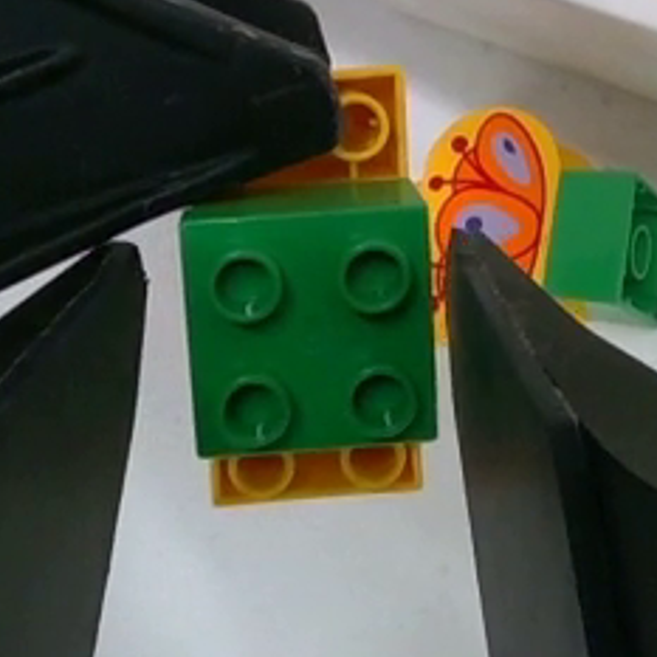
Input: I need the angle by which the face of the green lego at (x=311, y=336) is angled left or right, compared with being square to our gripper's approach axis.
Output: Right by 1 deg.
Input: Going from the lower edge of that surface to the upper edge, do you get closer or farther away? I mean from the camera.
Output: Closer.
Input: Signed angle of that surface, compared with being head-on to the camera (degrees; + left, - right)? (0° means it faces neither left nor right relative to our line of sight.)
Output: 1
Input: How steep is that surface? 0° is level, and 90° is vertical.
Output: 44 deg.
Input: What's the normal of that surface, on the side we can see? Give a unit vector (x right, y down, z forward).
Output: x=0.00, y=0.31, z=-0.95
